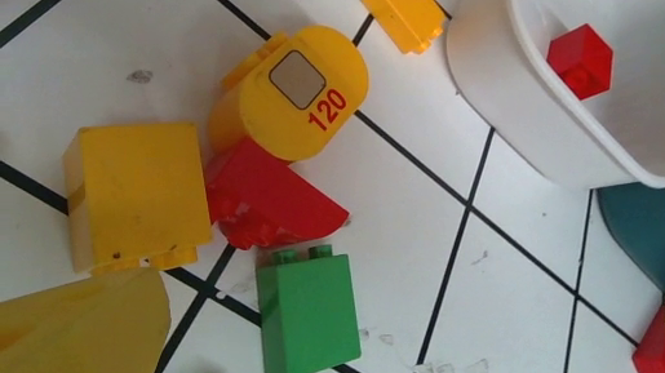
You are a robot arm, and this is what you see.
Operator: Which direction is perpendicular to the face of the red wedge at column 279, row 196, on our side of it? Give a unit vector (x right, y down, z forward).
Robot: [0.51, -0.17, -0.84]
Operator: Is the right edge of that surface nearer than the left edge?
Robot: Nope.
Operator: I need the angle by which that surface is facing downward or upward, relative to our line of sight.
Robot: 9° upward.
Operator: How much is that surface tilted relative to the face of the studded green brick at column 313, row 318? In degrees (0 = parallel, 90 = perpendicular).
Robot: 4°.
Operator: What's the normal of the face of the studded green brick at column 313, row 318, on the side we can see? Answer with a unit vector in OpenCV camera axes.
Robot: [0.54, -0.21, -0.81]
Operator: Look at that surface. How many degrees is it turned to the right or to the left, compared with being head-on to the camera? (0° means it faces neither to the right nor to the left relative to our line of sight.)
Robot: 31° to the right.
